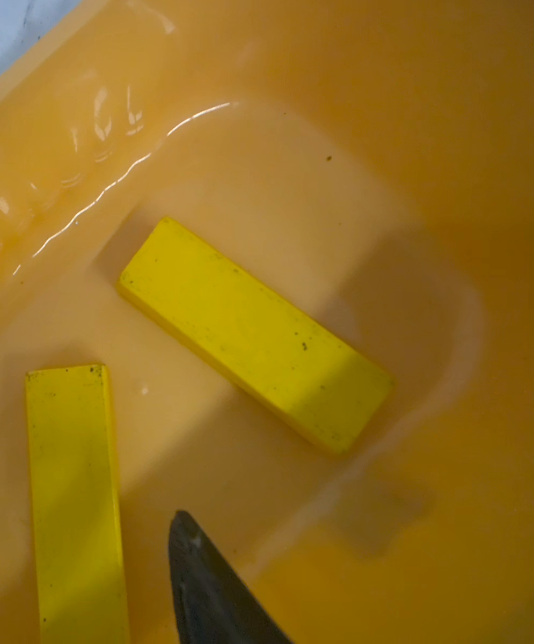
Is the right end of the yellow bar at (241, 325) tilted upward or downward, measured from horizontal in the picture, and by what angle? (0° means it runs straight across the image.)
38° down
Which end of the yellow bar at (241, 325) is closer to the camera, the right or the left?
left
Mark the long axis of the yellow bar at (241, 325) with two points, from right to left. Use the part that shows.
(370, 426) and (140, 247)
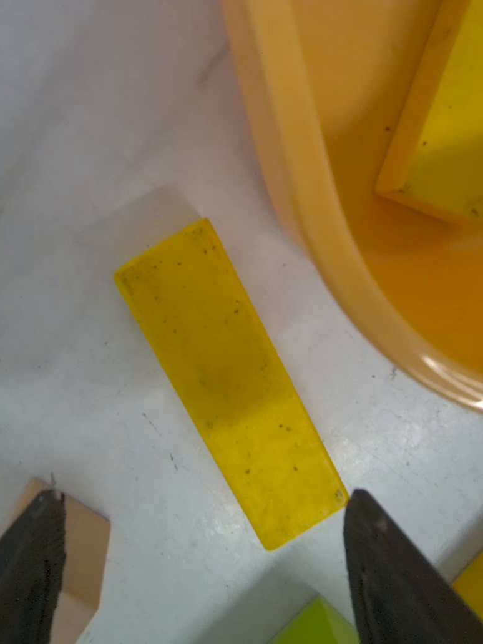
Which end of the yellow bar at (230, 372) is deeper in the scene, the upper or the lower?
lower
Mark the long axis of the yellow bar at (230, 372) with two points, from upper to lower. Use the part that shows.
(164, 240) and (308, 529)
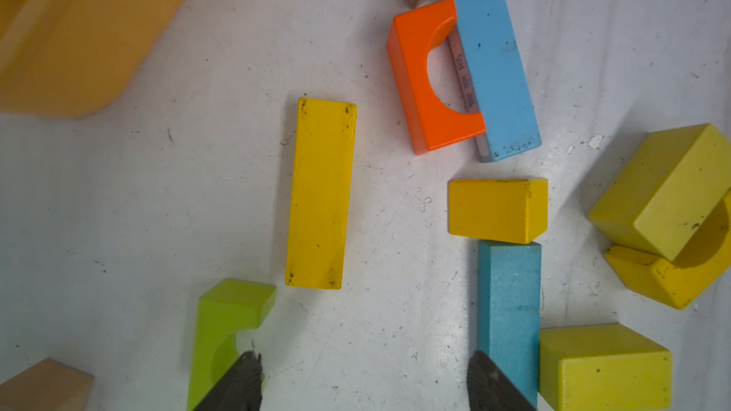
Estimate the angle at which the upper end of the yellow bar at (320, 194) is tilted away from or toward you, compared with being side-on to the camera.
5° toward
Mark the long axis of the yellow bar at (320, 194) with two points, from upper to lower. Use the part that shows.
(328, 100) and (313, 288)
